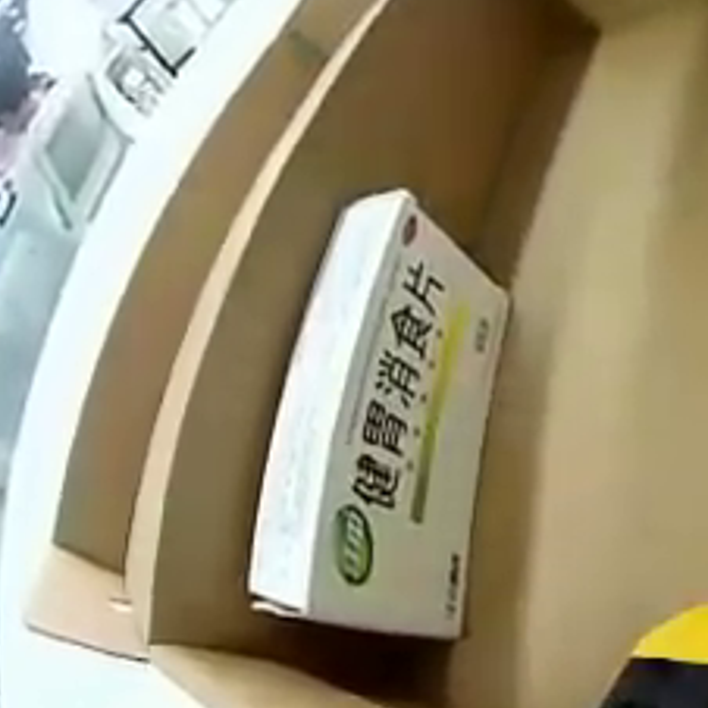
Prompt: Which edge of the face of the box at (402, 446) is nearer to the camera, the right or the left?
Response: Left

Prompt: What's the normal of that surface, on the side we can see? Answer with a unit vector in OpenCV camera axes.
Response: [0.67, -0.02, -0.75]

